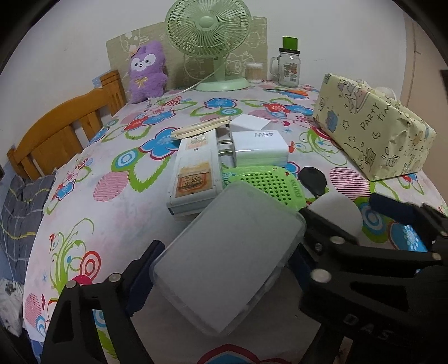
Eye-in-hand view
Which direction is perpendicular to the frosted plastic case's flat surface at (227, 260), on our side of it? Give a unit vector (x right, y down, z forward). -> [-0.10, -0.61, -0.79]
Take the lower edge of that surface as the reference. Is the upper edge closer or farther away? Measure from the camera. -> Farther away.
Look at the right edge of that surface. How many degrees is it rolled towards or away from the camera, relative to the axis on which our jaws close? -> Towards the camera by 6°.
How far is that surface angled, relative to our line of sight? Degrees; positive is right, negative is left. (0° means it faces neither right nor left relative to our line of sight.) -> -5
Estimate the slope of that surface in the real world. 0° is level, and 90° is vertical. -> 9°.
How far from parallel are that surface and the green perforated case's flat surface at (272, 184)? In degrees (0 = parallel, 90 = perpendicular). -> 8°.
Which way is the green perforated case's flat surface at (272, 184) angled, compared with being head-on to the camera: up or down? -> Up.
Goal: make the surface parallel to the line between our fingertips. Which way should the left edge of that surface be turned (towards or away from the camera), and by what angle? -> Turn it towards the camera by 5°.
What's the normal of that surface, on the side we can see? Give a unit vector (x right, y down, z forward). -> [-0.08, -0.71, -0.70]
